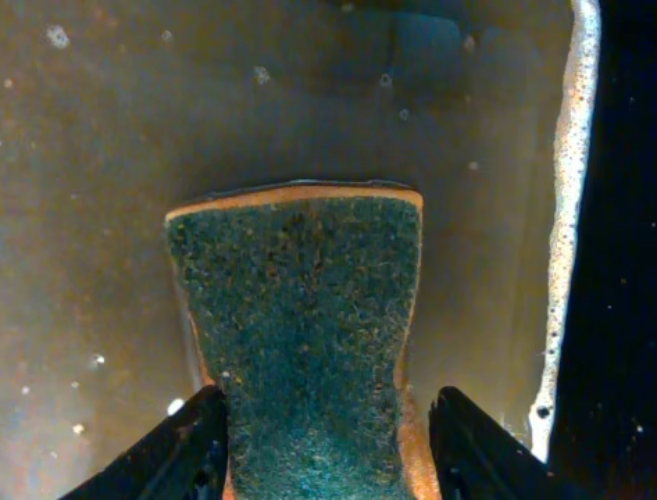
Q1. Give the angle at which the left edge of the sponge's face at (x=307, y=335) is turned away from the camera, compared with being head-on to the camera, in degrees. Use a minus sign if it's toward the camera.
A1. -1

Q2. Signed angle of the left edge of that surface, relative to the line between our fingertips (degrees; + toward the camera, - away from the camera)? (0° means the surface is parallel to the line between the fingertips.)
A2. 3

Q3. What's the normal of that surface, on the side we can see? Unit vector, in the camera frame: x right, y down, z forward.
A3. x=0.06, y=0.06, z=-1.00

